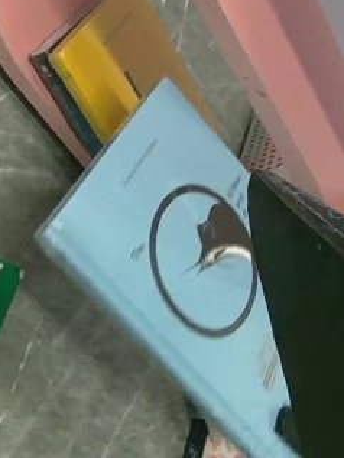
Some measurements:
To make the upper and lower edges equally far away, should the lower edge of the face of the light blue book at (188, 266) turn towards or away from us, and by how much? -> Turn it away from us by 8°.
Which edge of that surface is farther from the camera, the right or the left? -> Right.
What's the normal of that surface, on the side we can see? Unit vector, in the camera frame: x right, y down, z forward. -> (0.67, -0.15, -0.73)
